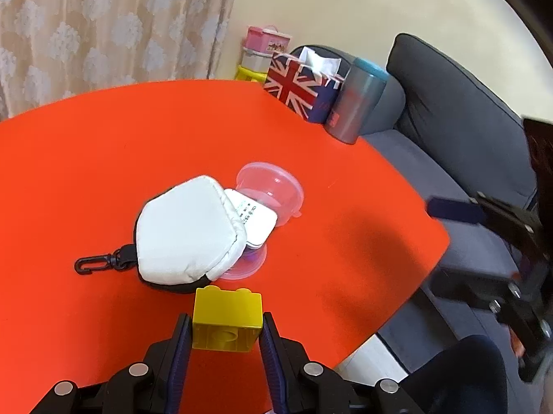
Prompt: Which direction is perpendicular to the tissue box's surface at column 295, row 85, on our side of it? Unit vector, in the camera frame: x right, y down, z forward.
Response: [-0.81, 0.17, -0.57]

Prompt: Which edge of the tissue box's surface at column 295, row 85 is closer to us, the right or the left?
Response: The right edge

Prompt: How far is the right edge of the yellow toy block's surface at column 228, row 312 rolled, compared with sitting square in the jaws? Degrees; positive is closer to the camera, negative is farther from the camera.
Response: -6

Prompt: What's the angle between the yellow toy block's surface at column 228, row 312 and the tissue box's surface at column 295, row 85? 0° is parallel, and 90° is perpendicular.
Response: 89°

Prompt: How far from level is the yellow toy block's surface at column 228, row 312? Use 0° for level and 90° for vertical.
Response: 4°

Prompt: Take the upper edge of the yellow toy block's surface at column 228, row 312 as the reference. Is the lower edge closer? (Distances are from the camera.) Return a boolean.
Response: True

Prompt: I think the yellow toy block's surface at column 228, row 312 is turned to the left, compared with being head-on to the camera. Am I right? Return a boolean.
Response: False

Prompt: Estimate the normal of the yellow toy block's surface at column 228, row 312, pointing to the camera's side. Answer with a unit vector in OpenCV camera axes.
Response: [0.27, -0.74, -0.62]

